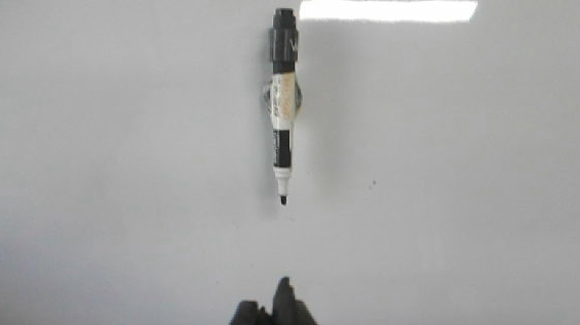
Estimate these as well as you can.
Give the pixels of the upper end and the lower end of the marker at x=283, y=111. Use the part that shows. x=284, y=8 and x=282, y=204
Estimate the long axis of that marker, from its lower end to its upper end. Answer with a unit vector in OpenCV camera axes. x=0.01, y=-0.97, z=-0.23
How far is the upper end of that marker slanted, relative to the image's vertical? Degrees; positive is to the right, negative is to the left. 1
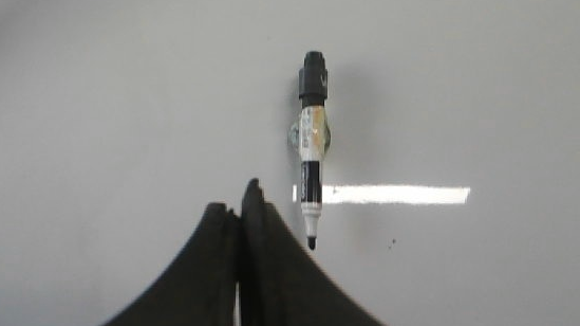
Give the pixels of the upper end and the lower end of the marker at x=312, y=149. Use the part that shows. x=314, y=52 and x=310, y=249
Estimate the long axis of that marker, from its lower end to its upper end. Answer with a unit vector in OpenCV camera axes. x=0.03, y=-0.99, z=0.11
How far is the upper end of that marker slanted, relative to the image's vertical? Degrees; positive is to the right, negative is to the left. 1
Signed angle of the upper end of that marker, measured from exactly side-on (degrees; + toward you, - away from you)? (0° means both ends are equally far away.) -8
